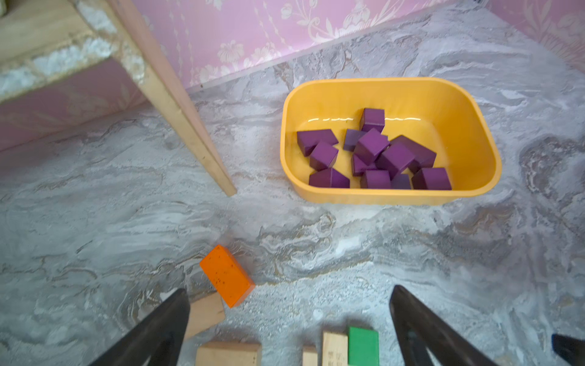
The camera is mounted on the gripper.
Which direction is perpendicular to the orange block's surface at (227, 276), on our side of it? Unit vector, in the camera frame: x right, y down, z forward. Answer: [-0.06, -0.44, -0.90]
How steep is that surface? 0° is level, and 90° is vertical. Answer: 1 degree
